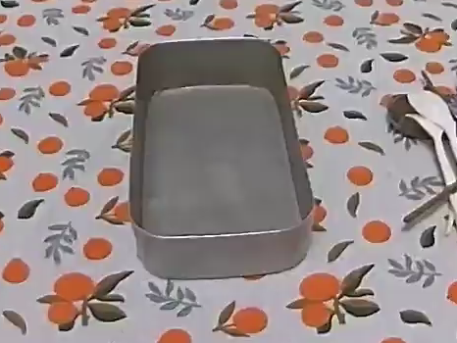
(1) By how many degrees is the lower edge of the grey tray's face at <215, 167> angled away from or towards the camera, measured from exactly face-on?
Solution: 40 deg towards the camera.
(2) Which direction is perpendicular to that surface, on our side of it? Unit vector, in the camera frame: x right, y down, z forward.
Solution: x=-0.01, y=-0.64, z=-0.77
